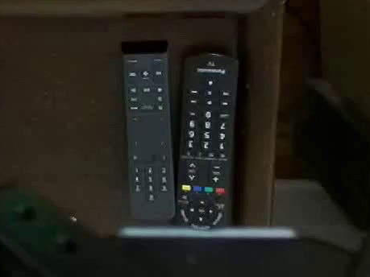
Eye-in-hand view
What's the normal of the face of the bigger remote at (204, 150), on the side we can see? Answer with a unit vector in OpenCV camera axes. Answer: (0.04, 0.39, -0.92)
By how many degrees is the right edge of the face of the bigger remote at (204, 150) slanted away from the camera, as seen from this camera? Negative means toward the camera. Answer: 4
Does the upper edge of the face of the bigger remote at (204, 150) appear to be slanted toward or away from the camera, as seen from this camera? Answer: toward the camera
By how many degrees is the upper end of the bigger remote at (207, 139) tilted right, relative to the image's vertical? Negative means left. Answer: 1
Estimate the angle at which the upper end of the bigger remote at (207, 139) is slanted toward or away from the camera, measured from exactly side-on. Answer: toward the camera by 24°
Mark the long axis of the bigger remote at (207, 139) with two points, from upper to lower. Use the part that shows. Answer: (209, 53) and (205, 229)
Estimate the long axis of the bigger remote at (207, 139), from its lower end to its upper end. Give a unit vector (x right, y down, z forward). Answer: (0.04, -0.92, -0.40)
